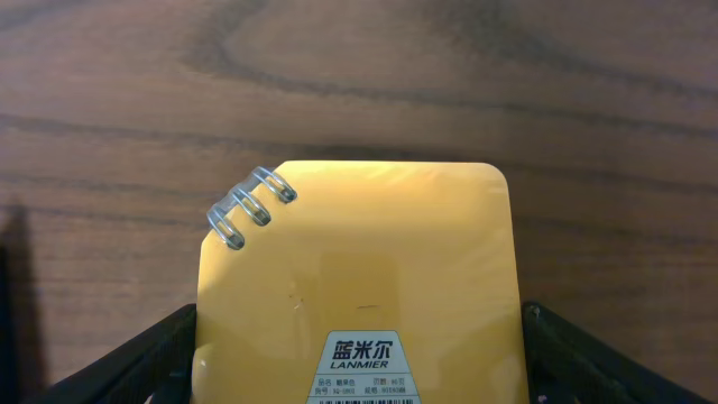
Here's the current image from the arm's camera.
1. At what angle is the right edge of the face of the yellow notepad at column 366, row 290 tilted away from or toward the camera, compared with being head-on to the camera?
Away by 2 deg
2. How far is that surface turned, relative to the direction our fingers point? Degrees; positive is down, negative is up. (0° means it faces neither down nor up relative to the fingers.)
-40
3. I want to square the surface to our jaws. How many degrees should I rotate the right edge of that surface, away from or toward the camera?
0 deg
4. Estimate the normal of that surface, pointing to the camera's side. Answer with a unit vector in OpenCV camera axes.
(0.01, -0.26, -0.97)
